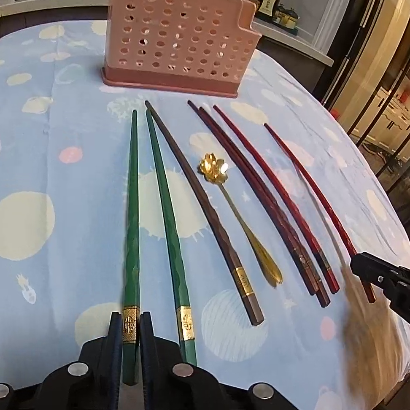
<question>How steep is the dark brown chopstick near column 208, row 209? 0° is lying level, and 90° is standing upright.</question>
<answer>0°</answer>
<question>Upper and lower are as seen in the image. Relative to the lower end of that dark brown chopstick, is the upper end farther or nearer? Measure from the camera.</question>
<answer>farther</answer>
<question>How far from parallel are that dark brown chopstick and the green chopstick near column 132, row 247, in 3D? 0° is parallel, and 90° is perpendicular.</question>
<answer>17°</answer>
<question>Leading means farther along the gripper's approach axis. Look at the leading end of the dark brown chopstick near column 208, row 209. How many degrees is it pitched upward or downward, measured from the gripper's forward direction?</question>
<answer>up by 49°</answer>
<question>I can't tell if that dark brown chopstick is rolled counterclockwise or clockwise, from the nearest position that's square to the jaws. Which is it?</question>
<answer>CCW</answer>
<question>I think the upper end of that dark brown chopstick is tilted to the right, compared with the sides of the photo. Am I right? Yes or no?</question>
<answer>no</answer>
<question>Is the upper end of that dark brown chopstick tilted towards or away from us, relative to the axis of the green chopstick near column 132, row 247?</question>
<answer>towards</answer>
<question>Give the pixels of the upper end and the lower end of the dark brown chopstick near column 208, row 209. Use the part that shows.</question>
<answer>column 145, row 101 and column 258, row 324</answer>
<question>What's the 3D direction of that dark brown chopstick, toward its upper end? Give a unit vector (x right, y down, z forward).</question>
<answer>(-0.40, -0.79, 0.47)</answer>
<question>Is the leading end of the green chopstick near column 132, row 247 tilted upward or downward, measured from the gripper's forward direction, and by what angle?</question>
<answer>up by 45°</answer>
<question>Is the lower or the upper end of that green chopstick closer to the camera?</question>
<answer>lower</answer>
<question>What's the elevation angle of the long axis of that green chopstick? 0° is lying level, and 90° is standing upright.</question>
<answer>3°</answer>
